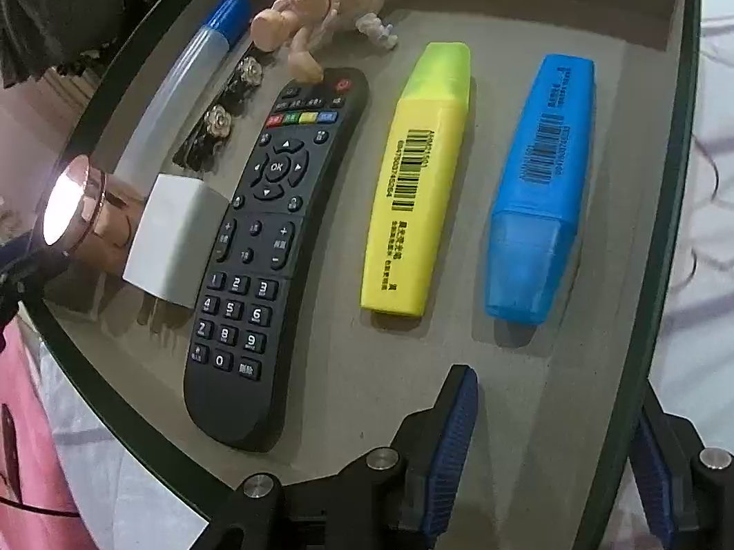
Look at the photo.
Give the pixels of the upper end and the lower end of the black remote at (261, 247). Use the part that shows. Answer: (334, 60) and (229, 446)
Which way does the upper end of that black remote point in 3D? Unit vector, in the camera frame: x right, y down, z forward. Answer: [0.20, -0.95, 0.22]
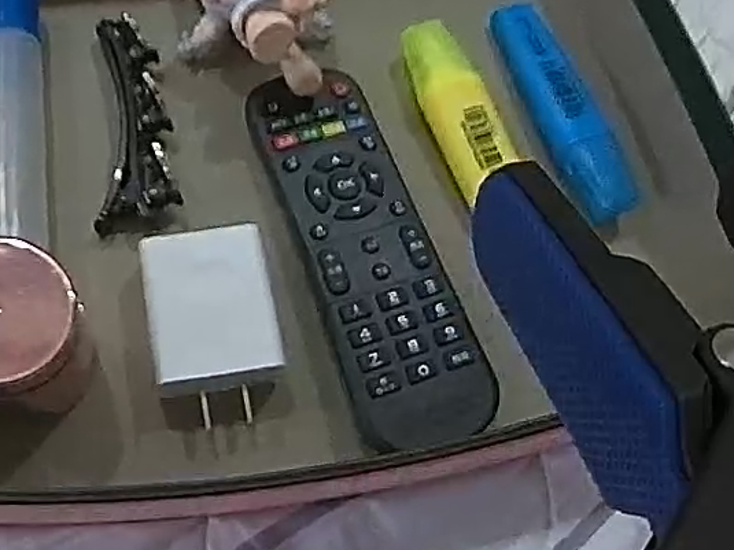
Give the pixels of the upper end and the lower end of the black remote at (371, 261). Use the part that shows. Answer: (296, 70) and (440, 451)
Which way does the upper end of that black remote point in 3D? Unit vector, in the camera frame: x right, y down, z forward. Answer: [-0.34, -0.88, 0.34]
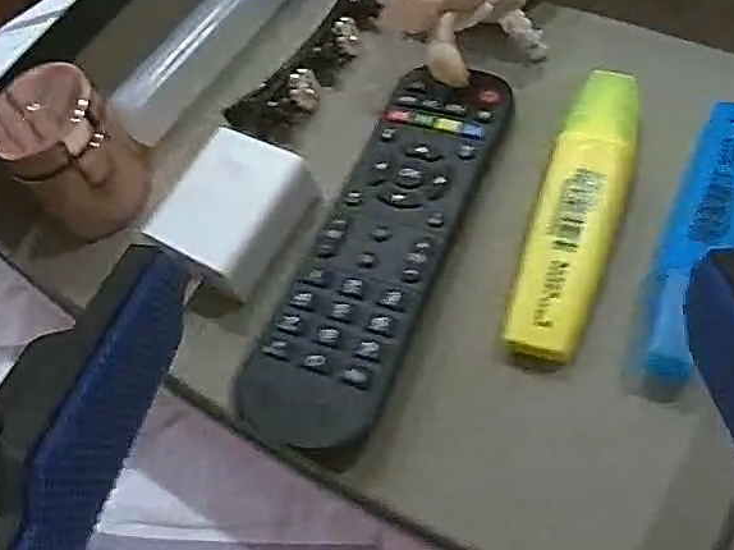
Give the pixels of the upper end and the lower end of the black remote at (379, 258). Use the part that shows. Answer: (473, 64) and (283, 449)
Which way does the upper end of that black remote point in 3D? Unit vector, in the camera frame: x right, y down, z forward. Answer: [0.41, -0.82, 0.39]
